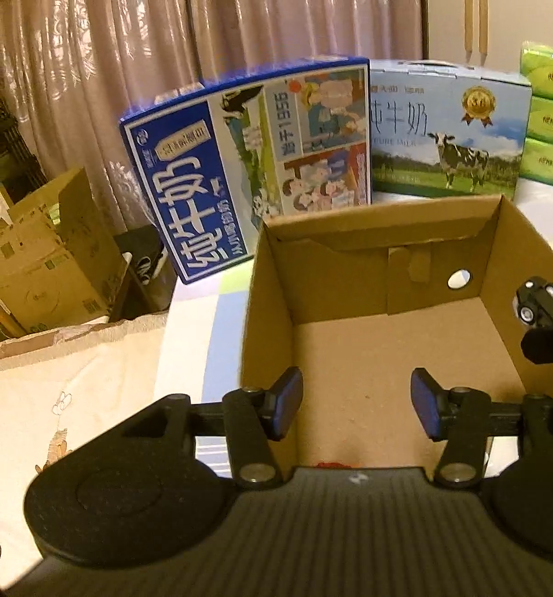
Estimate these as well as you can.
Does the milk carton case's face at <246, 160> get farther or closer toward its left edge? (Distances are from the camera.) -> closer
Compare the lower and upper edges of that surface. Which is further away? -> the lower edge
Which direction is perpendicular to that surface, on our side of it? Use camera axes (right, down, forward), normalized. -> [0.33, 0.63, -0.71]
